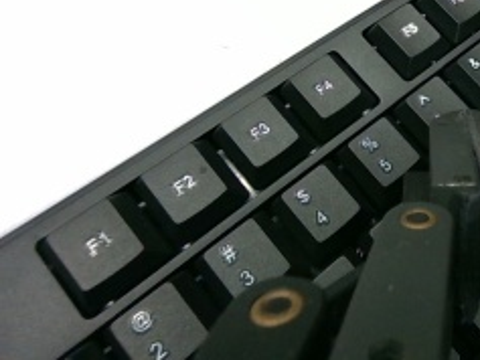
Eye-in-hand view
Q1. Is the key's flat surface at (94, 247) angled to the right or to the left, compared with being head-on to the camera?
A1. Left.

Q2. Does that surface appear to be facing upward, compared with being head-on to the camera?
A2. Yes.

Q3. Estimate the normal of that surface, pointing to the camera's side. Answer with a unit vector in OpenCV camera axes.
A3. (-0.20, -0.30, -0.93)

